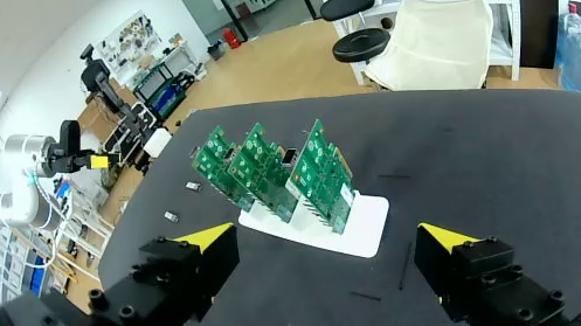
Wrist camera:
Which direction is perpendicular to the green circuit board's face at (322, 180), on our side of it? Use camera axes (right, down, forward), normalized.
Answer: (0.77, 0.10, -0.63)
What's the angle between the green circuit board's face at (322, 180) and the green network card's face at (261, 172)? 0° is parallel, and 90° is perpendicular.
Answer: 2 deg.
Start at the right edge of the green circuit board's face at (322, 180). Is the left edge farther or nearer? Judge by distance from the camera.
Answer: Nearer.
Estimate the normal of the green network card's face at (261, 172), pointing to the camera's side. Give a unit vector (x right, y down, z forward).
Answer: (0.76, 0.08, -0.65)
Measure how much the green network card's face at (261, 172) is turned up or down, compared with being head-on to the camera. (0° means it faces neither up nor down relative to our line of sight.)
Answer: 8 deg down.
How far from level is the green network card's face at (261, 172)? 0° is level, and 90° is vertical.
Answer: 90 deg.
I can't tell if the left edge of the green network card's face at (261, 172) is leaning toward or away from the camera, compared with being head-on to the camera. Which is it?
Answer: Toward the camera.
